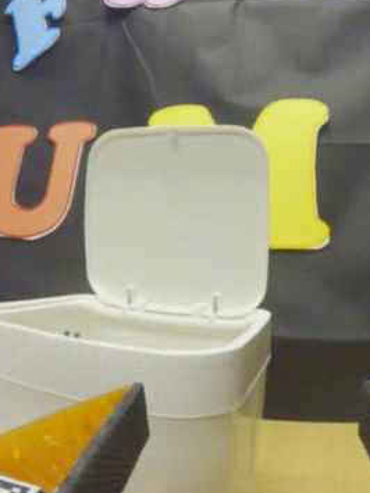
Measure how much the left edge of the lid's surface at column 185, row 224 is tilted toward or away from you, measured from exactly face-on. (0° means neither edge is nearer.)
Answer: away by 21°
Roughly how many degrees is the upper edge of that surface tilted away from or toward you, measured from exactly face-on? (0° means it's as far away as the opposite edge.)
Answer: toward by 6°
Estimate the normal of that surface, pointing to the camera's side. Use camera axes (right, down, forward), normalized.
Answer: x=-0.36, y=0.16, z=-0.92
